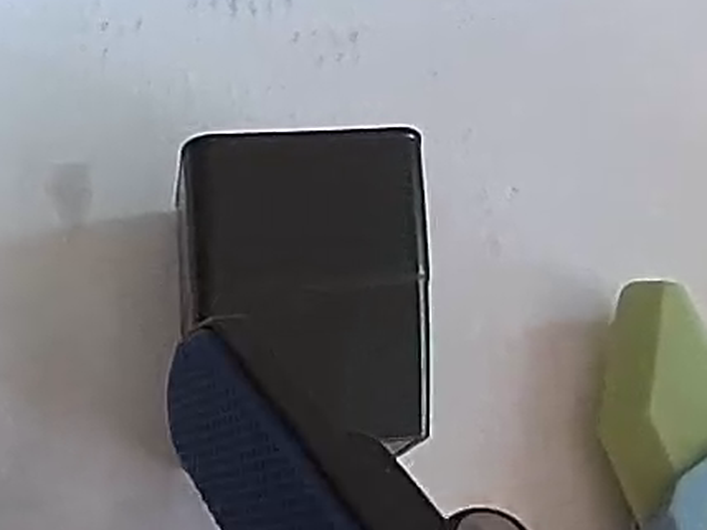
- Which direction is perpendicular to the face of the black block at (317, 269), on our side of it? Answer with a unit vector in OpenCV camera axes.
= (0.20, -0.28, -0.94)
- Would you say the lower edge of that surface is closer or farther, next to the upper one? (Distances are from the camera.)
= closer
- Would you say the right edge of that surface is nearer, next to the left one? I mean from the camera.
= no
